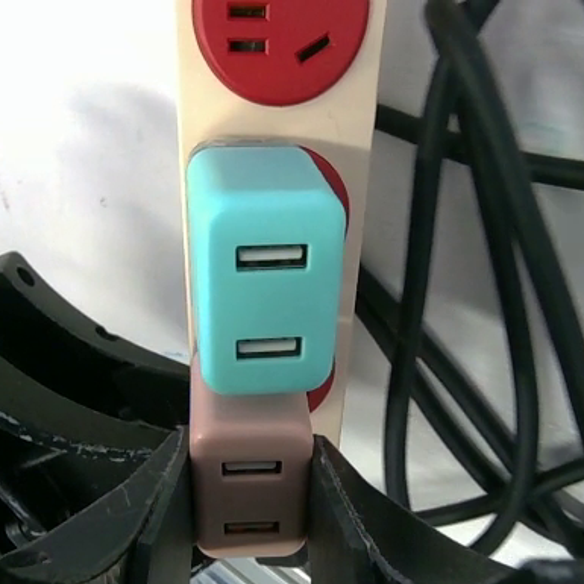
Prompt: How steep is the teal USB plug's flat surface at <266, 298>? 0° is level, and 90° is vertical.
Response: 45°

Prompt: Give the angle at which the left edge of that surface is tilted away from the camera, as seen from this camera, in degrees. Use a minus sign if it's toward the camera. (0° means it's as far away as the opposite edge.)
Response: -6

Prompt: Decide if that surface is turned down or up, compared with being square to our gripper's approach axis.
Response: up

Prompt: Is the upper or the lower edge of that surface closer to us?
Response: the upper edge

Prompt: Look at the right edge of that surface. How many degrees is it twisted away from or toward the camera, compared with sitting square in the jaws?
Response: 5° away from the camera

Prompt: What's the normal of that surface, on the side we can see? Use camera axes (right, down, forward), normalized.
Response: [0.13, 0.42, -0.90]

